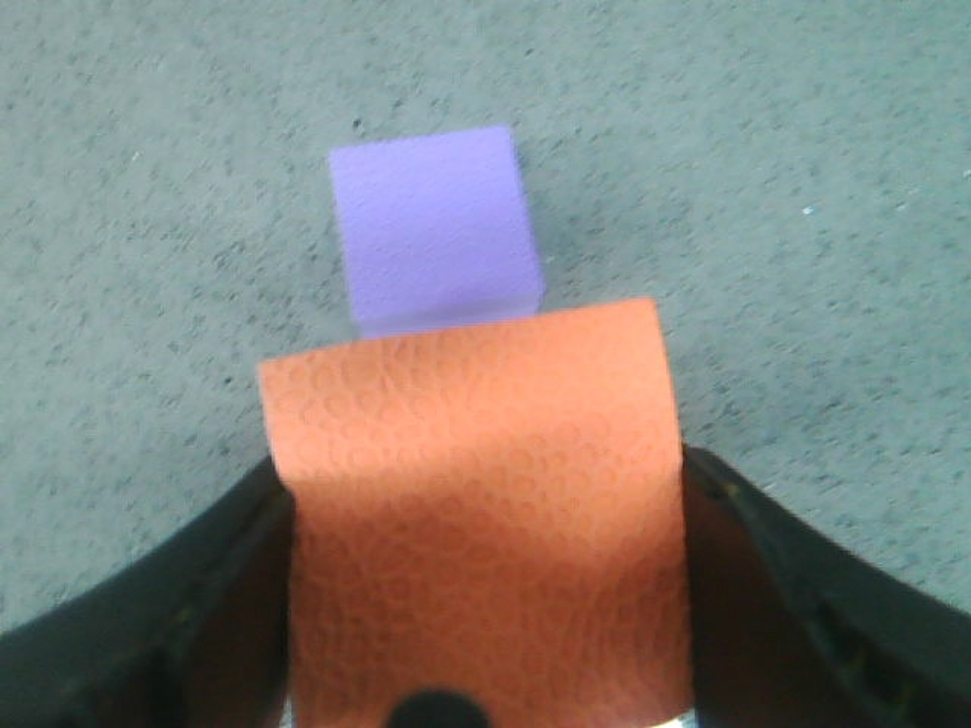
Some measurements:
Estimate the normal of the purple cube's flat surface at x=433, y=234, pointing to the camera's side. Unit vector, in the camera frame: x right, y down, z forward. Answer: [0.01, -0.22, -0.98]
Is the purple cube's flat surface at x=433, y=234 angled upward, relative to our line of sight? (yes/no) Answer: yes
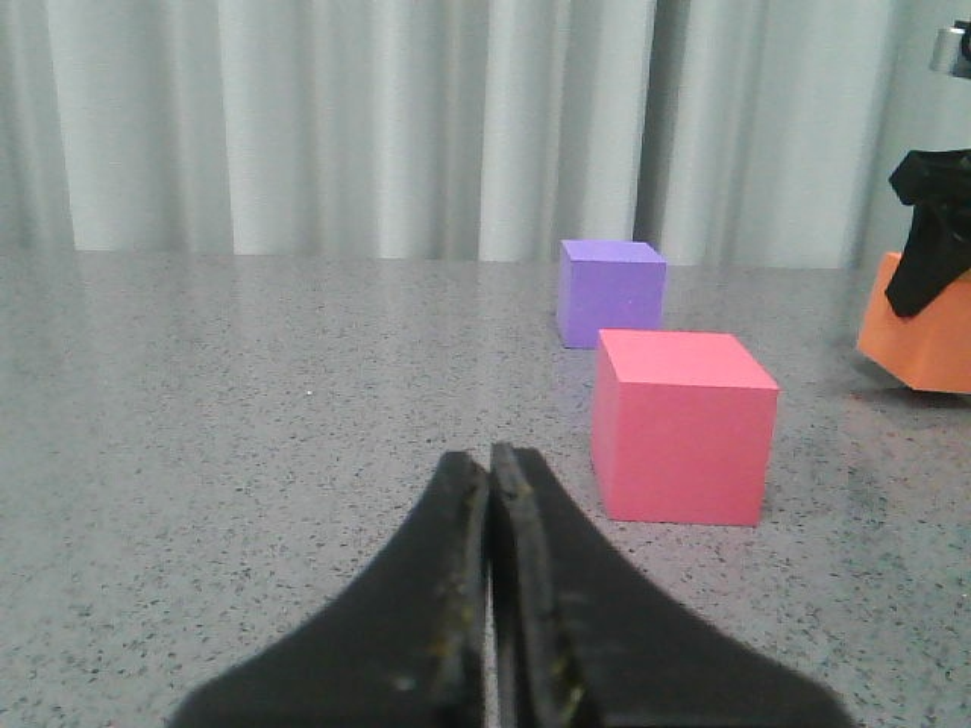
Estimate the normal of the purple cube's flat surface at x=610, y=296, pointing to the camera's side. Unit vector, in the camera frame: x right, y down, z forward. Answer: [0.03, 0.39, -0.92]
